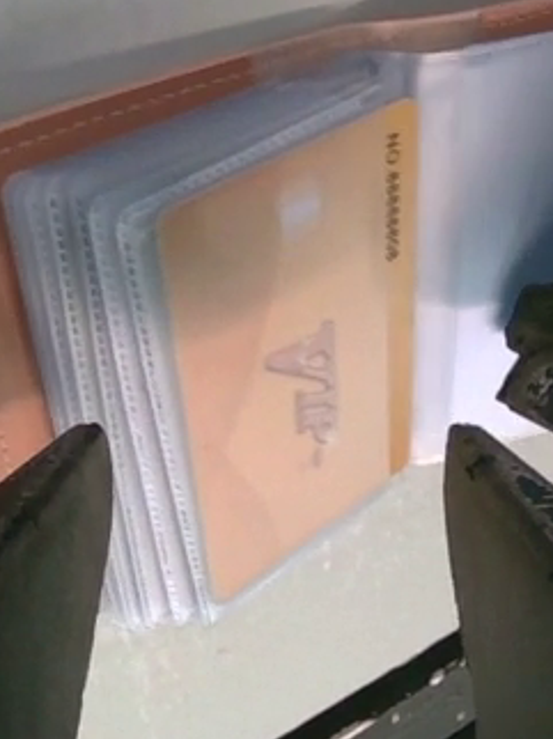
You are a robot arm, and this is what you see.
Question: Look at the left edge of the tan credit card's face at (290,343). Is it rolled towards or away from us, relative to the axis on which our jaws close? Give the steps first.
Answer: Normal (right, down, forward): (0.66, 0.42, -0.62)
Line between the fingertips: (1.00, -0.01, -0.01)
Result: towards

